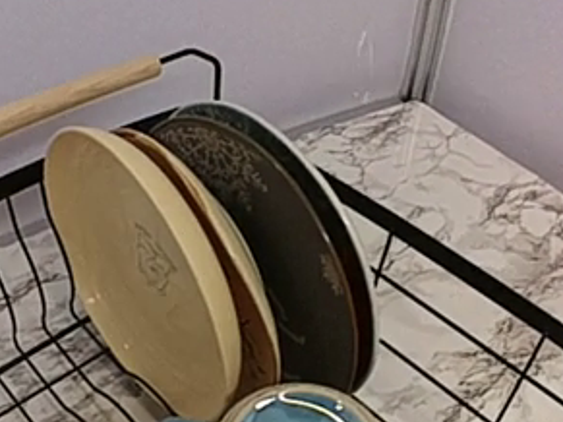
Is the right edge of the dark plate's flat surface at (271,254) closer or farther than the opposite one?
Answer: closer
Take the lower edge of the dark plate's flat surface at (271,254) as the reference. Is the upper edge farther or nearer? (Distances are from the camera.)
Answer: nearer
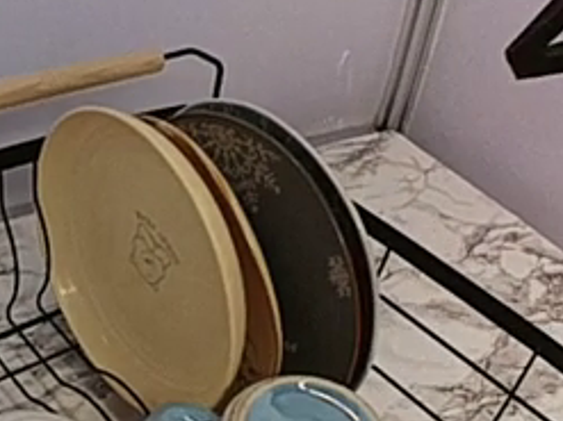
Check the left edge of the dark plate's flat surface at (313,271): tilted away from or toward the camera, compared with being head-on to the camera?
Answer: away
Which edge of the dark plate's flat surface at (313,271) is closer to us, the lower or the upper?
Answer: upper
